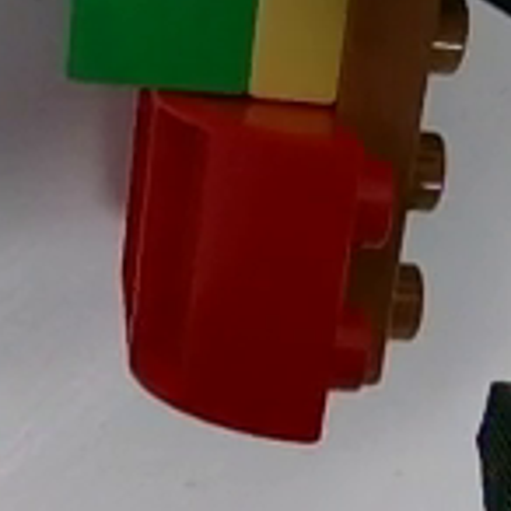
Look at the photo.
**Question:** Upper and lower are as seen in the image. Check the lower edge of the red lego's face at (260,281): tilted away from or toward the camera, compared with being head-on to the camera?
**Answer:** Away.

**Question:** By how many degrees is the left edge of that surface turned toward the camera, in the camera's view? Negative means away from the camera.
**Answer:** 1

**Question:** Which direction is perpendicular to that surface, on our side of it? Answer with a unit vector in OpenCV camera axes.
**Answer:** x=0.01, y=0.30, z=-0.95

